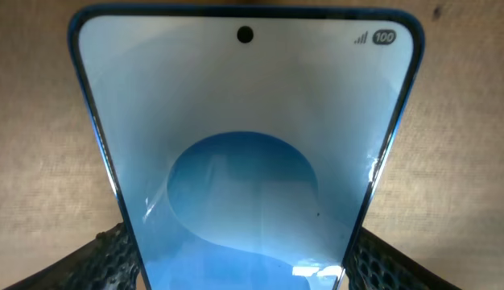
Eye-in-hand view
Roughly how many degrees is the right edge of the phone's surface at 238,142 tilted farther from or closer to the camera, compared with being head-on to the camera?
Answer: 3 degrees closer to the camera.
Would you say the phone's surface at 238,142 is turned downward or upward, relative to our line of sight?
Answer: Downward.
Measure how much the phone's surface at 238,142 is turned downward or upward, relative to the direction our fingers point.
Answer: 2 degrees downward.
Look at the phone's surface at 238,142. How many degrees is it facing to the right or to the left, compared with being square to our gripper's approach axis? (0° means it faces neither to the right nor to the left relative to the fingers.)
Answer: 1 degree to the left.
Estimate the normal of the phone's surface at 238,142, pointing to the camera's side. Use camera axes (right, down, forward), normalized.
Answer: x=0.00, y=0.47, z=-0.88
